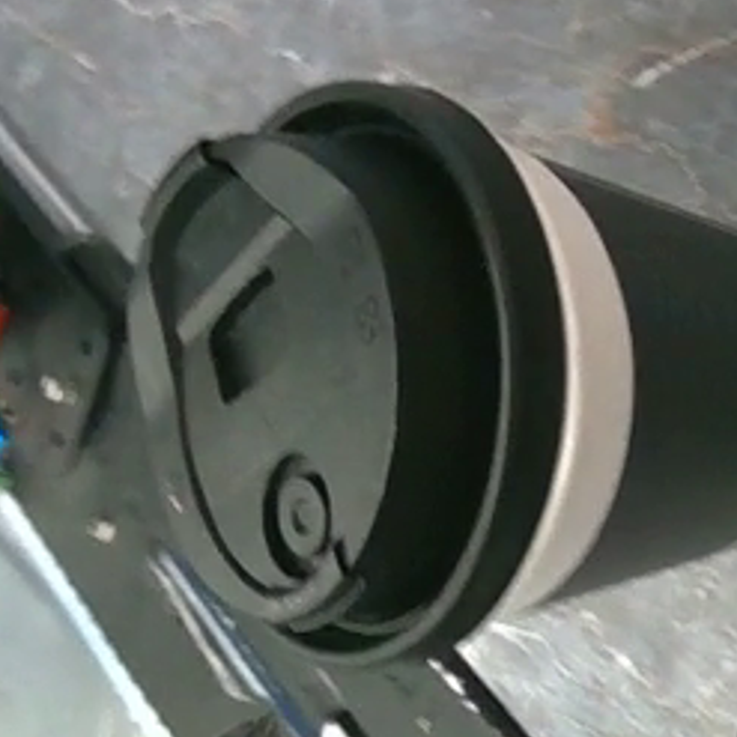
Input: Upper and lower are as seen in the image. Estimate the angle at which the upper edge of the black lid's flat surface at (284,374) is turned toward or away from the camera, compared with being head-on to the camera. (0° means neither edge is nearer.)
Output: toward the camera by 2°
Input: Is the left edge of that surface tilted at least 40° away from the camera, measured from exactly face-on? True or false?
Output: true
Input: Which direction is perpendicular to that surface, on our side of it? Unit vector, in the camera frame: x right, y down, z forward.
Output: x=-0.79, y=0.01, z=-0.62
